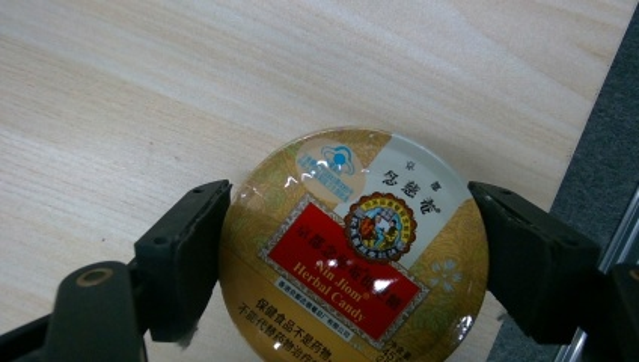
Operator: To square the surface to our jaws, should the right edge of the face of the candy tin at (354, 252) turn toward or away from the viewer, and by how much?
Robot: turn it 2° away from the viewer
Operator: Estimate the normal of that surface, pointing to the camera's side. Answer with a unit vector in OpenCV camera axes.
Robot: (-0.02, 0.05, -1.00)
